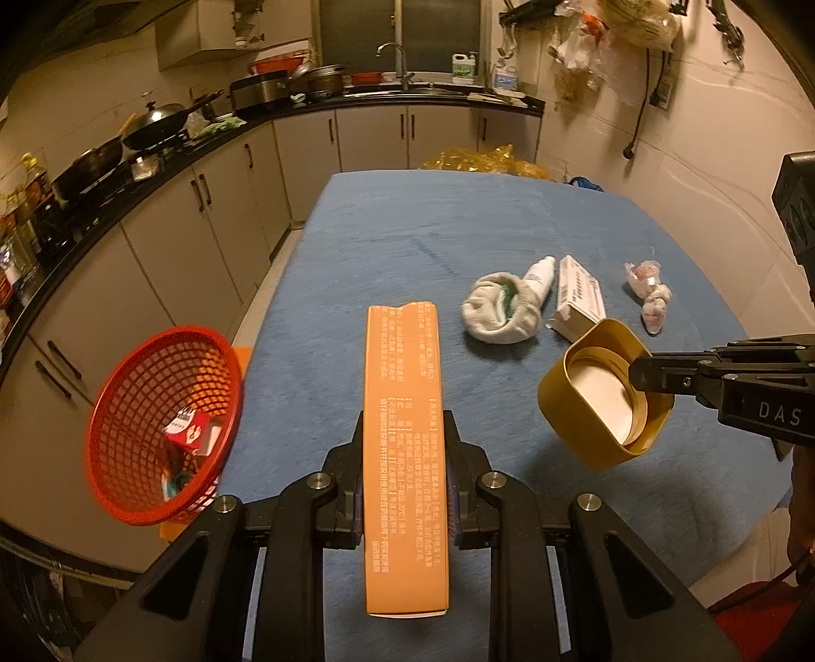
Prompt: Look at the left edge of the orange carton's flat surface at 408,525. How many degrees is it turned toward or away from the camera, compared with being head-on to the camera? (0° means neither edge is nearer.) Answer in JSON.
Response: {"direction": "toward", "degrees": 4}

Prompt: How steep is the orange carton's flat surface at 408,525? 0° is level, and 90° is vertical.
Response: 13°

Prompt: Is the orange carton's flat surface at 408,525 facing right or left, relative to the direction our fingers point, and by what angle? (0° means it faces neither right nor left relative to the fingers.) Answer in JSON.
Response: {"direction": "right", "degrees": 4}

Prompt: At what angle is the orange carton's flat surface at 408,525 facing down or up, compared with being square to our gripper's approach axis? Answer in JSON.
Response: {"direction": "up", "degrees": 44}

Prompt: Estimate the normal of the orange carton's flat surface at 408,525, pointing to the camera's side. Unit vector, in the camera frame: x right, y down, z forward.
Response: [0.07, -0.50, -0.87]

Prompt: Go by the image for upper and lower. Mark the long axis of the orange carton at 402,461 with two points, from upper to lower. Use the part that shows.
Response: 400,302 and 406,618

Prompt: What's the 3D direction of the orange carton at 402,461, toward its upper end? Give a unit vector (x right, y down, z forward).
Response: [-0.02, -0.88, 0.47]

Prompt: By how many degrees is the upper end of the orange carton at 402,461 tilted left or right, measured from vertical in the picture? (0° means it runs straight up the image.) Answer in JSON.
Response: {"direction": "left", "degrees": 1}

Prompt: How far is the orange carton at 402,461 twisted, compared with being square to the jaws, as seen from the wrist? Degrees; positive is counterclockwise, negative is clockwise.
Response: 2

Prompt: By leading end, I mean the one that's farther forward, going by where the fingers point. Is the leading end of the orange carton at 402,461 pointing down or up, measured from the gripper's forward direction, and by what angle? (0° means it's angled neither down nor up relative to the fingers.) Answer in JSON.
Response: {"direction": "up", "degrees": 48}

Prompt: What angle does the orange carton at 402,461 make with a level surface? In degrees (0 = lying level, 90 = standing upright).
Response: 14°

